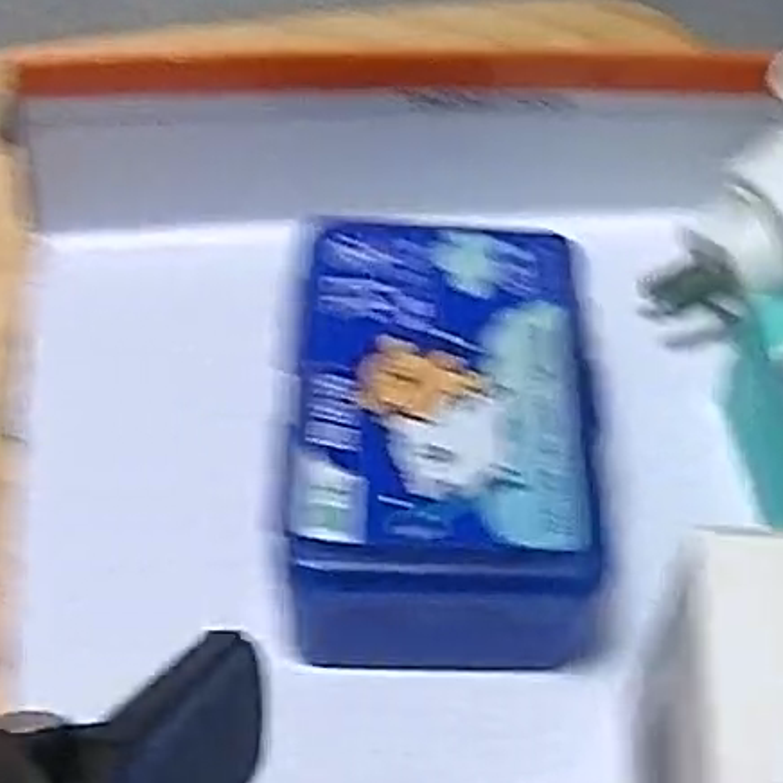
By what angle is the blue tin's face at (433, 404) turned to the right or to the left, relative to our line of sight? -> To the right by 6°.
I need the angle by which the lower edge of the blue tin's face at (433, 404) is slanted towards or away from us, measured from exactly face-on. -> Towards us by 40°.
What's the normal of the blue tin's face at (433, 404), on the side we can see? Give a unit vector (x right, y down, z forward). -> [0.05, -0.65, -0.76]
